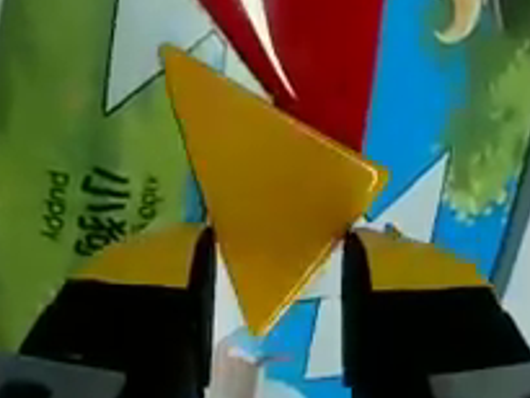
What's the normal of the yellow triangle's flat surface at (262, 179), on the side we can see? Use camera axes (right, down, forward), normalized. (0.05, 0.29, -0.96)
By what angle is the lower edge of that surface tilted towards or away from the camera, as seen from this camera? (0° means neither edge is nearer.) away by 15 degrees
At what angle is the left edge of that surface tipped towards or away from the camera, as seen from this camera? towards by 3 degrees
